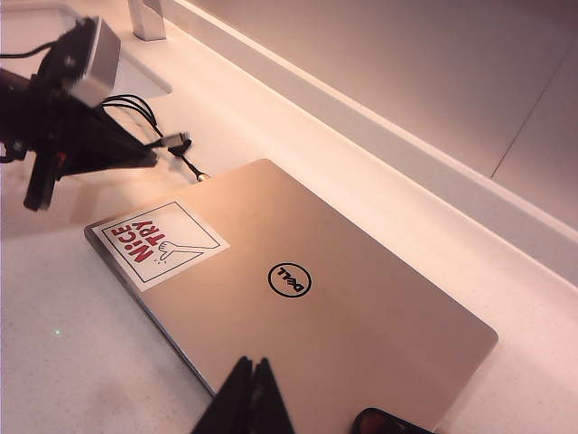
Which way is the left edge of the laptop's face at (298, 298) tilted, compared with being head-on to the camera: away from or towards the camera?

Towards the camera

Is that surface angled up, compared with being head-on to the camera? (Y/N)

Y

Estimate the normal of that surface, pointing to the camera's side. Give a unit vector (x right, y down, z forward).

[0.17, -0.73, -0.66]

